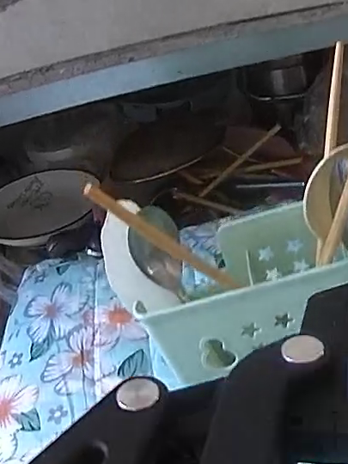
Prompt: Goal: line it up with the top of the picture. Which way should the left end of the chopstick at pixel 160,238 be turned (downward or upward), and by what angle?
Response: Turn it downward by 33 degrees.

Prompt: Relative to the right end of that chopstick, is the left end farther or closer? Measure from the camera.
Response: Closer.

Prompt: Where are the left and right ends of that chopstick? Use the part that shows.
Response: 84,186 and 239,287

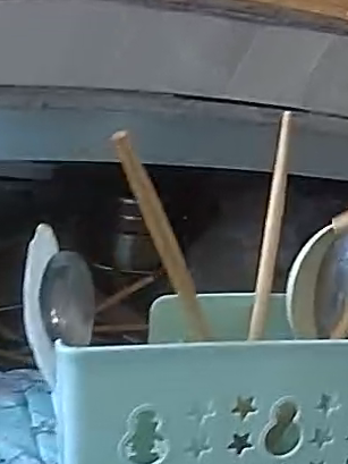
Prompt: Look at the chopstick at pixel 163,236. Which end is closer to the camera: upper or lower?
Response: The upper end.

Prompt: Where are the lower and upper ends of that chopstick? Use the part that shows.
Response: 206,341 and 117,132

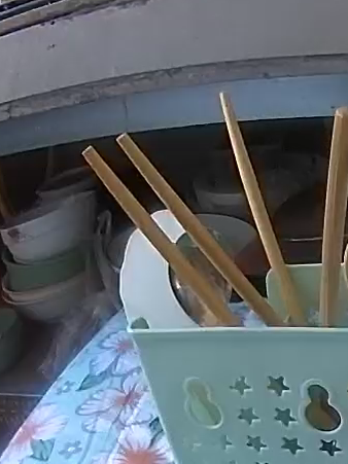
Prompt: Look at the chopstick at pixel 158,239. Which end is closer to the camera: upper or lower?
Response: The upper end.

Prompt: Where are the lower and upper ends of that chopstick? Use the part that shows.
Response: 236,328 and 85,148

